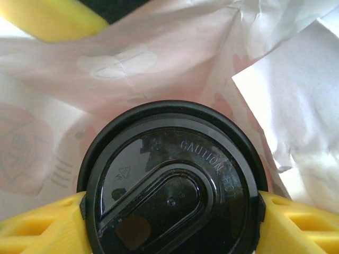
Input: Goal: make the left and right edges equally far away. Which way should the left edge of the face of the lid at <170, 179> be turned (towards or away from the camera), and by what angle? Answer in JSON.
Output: {"turn": "none", "degrees": 0}
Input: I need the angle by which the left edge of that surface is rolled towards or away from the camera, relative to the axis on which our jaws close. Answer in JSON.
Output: {"direction": "towards", "degrees": 1}
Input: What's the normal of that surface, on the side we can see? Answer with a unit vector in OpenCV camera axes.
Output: [0.00, -0.10, -0.99]
